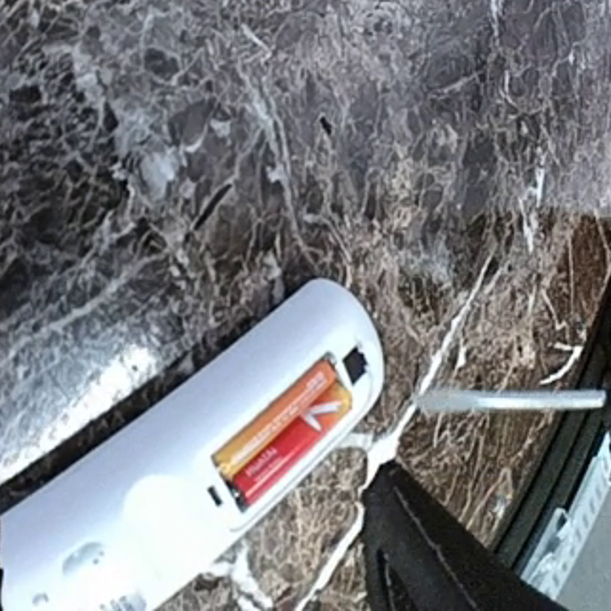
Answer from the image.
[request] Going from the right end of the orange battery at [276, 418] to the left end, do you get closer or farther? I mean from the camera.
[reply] Closer
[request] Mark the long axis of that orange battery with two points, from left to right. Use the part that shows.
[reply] [217, 468] and [333, 366]
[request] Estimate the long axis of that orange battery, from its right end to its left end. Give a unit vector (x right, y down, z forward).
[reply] x=-0.64, y=0.55, z=-0.53
